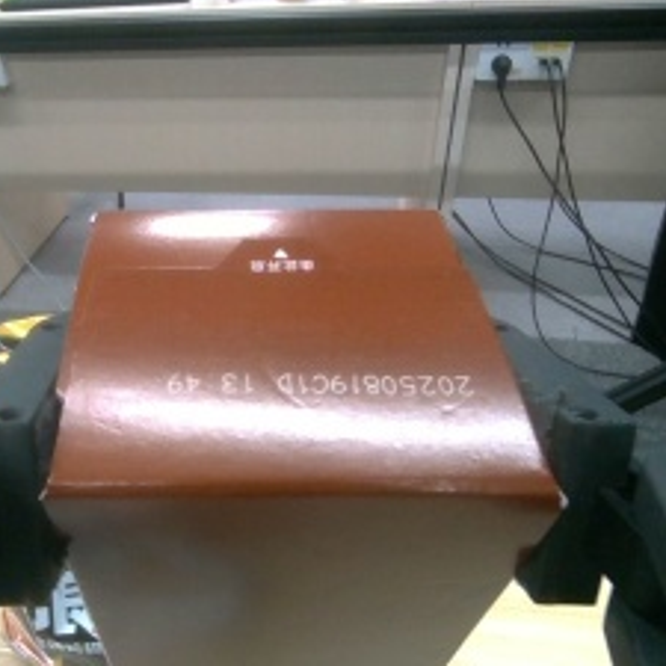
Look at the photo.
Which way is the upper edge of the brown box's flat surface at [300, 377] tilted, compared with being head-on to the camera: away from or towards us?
Away from us.

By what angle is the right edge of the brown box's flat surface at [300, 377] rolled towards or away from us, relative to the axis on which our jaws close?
1 degree towards us.

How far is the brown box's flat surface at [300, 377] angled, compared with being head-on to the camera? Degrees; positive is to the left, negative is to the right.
-7

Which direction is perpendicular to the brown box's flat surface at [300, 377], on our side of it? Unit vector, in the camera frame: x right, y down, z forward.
[0.12, -0.70, -0.70]

